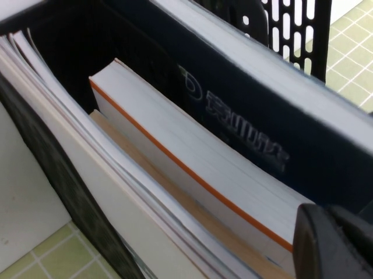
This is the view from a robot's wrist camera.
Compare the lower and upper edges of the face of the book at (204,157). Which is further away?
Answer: Upper.
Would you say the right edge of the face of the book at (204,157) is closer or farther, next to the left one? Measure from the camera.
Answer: Farther.
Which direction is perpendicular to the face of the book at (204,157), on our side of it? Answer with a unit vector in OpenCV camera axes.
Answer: x=0.08, y=-0.58, z=-0.81
